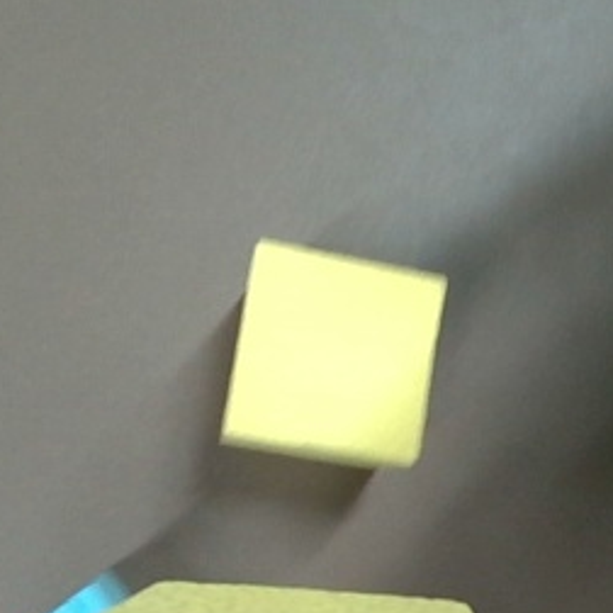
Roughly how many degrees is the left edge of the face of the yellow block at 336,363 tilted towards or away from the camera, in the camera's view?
towards by 8°
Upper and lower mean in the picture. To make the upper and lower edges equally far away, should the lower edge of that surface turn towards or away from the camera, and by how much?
turn it away from the camera by 8°
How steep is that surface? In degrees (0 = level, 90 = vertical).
0°
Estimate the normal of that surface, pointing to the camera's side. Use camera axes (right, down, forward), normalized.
(0.11, -0.19, -0.98)
